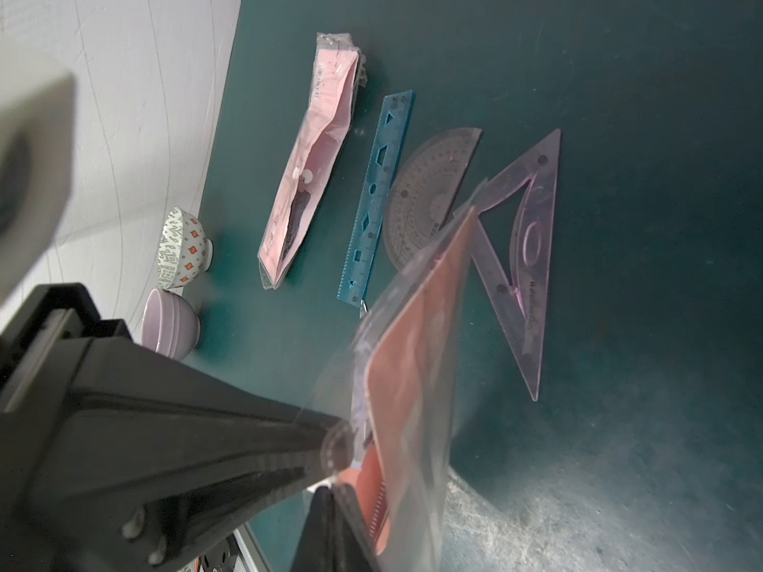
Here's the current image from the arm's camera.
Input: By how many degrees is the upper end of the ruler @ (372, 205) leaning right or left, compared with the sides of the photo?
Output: right by 13°
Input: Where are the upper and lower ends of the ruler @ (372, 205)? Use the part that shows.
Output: (400, 88) and (349, 304)
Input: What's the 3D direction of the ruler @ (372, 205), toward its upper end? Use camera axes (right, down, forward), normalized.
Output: (0.24, -0.97, 0.01)
